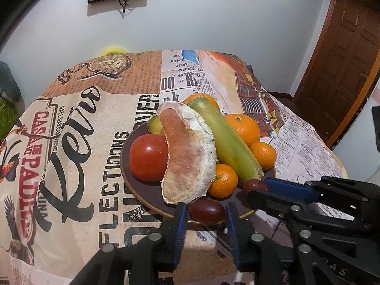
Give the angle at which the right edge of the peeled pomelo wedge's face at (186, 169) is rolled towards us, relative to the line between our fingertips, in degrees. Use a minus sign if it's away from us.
15

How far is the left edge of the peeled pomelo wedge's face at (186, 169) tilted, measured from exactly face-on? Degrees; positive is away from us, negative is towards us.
22

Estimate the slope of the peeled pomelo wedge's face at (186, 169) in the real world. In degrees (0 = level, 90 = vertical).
33 degrees.

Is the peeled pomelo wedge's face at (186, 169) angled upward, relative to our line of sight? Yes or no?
Yes.

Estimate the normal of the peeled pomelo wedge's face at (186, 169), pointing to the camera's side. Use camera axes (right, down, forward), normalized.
[-0.34, -0.38, -0.86]

